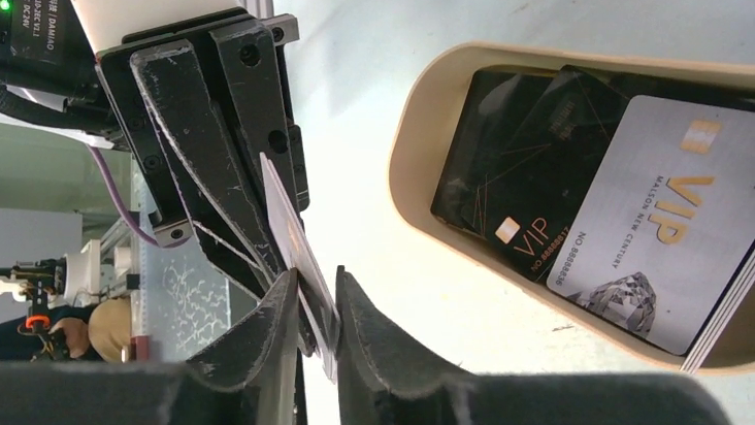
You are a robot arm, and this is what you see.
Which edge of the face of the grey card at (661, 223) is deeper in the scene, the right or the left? left
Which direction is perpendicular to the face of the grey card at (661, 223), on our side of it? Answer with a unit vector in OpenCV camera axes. [-0.71, -0.07, -0.70]
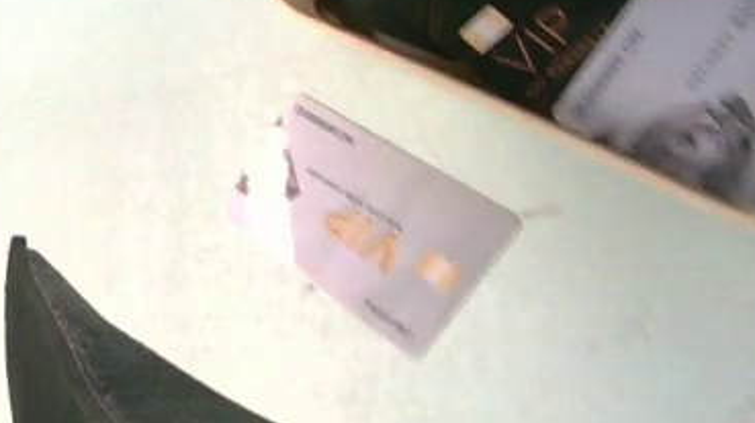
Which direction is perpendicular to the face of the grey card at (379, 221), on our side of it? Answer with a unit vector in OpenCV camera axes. [-0.37, -0.12, -0.92]
